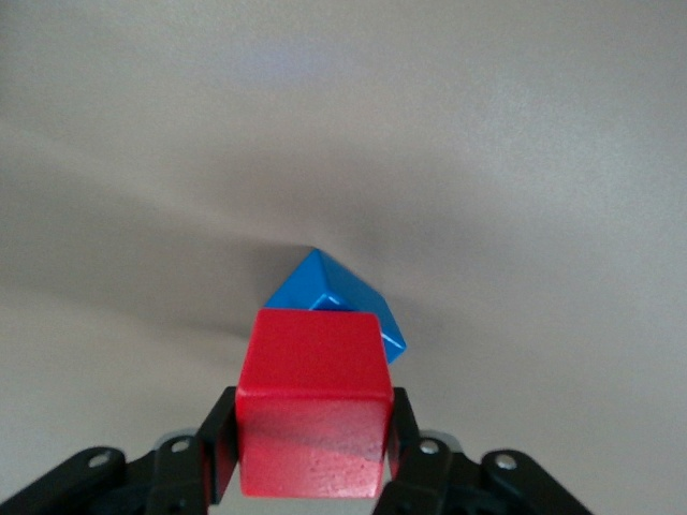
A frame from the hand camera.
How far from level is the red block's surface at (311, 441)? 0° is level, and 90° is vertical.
6°
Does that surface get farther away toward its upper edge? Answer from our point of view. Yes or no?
no
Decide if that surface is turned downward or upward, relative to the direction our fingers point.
downward
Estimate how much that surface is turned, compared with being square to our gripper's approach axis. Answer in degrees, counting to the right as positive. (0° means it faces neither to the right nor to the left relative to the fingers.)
2
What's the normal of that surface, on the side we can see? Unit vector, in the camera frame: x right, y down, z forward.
[0.04, 0.35, -0.93]
